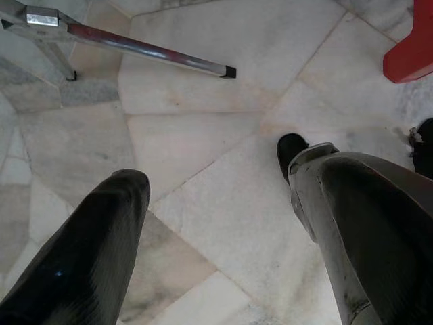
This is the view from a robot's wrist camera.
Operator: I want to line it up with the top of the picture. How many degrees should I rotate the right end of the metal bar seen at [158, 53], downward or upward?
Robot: turn it upward by 15 degrees
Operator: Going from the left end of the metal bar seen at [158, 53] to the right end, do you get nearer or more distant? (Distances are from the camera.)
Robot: more distant
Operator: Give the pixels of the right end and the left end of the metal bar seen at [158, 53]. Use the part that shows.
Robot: [236, 74] and [67, 29]
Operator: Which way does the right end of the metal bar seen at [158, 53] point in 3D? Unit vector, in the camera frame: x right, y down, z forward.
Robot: (0.70, -0.05, 0.72)
